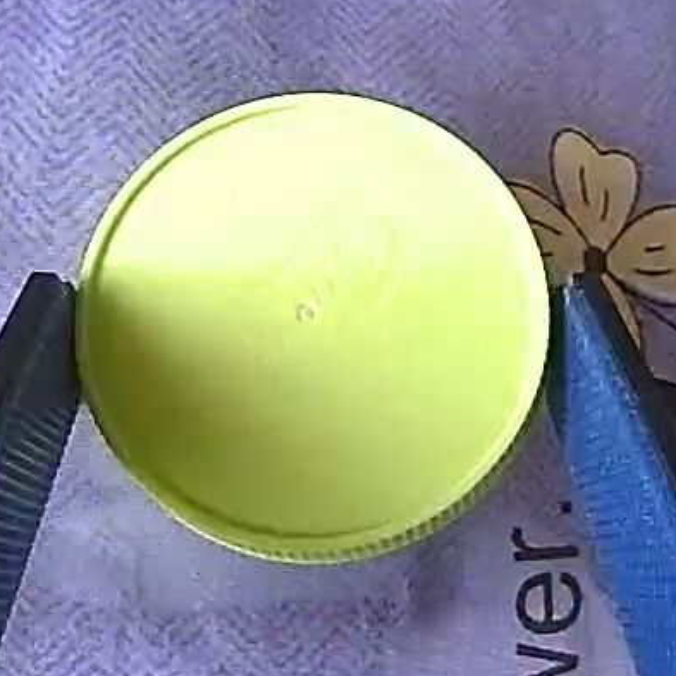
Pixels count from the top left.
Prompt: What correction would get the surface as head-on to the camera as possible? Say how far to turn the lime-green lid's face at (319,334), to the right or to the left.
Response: turn it 4° right

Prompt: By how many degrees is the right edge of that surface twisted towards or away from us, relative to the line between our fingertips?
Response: 5° towards

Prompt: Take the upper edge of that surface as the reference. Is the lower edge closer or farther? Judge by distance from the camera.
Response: closer

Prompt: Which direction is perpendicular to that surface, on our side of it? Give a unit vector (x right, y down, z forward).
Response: (-0.05, -0.23, -0.97)

